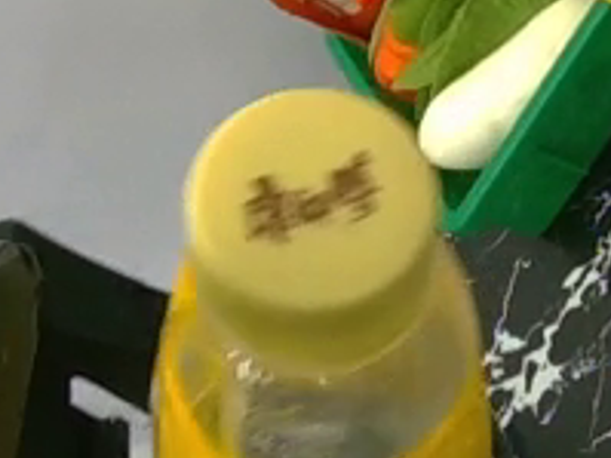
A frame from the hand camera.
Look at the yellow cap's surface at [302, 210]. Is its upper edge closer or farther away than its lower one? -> Farther away.
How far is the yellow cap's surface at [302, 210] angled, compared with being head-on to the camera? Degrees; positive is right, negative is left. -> 0
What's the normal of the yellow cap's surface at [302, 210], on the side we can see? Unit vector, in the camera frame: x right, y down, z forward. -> [0.00, -0.31, -0.95]
